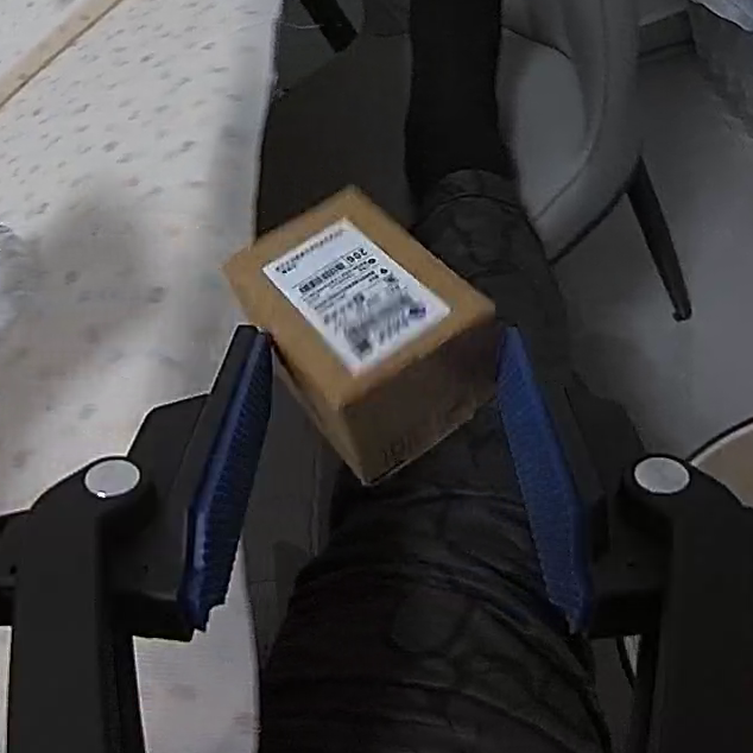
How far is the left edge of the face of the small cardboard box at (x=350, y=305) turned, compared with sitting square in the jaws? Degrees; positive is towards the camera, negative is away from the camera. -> -11
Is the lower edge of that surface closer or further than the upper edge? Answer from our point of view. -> closer
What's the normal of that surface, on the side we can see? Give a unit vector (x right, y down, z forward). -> x=-0.19, y=-0.56, z=-0.80
